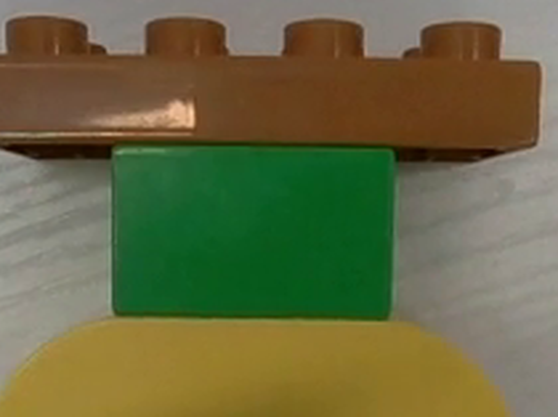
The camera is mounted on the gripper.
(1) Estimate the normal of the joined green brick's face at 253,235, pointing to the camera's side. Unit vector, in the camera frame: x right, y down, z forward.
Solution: [0.01, -0.10, -0.99]
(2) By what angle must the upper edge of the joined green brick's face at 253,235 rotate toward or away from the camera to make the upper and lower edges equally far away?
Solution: turn it 4° toward the camera
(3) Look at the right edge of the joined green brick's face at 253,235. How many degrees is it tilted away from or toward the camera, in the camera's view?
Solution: 1° toward
